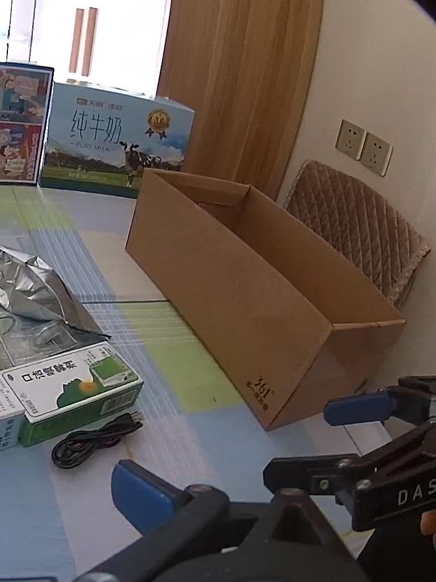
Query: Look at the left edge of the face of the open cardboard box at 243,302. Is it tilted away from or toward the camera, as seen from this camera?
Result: Away
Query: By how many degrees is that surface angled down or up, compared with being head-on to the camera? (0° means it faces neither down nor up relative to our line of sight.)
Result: 4° down
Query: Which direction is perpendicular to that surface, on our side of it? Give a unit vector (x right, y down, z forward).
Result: [-0.73, 0.05, -0.69]
